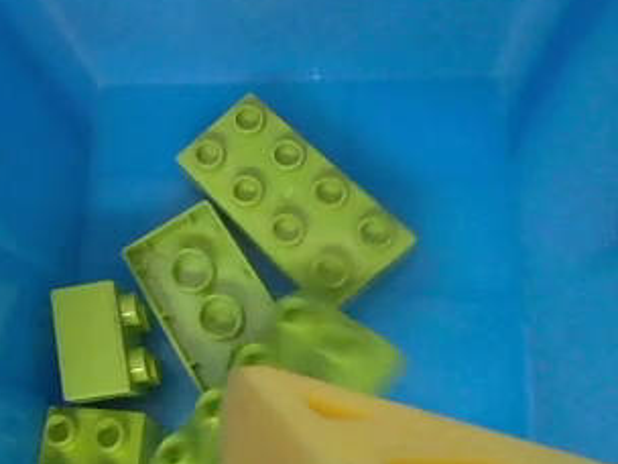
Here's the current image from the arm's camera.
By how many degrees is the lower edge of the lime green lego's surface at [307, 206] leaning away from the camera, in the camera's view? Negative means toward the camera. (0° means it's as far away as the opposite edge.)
-16
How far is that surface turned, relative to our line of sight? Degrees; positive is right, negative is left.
1
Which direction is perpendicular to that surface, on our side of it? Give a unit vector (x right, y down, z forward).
x=0.01, y=-0.25, z=-0.97
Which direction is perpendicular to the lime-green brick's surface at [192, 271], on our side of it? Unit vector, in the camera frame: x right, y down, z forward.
x=-0.18, y=-0.11, z=-0.98
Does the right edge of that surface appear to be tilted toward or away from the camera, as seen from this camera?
Toward the camera.
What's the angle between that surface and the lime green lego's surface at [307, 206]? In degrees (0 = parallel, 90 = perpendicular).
14 degrees.
